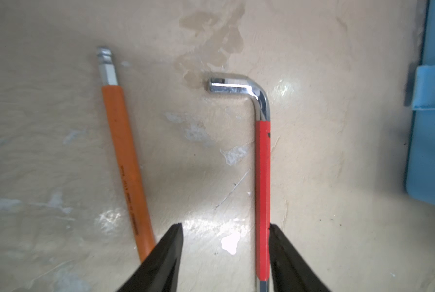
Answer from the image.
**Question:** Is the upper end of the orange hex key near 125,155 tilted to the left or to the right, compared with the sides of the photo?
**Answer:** To the left.

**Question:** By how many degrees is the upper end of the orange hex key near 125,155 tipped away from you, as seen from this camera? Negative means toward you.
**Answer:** -6

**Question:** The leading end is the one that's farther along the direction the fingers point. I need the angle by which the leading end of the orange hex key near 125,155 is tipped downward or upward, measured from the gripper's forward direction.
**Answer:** 70° upward.

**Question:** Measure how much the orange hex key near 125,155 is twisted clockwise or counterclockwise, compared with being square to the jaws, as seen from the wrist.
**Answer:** 10° counterclockwise.

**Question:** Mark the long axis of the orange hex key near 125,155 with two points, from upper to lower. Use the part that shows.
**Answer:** 102,46 and 148,259

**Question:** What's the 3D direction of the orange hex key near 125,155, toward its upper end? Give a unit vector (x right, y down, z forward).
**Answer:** x=-0.16, y=-0.98, z=-0.13

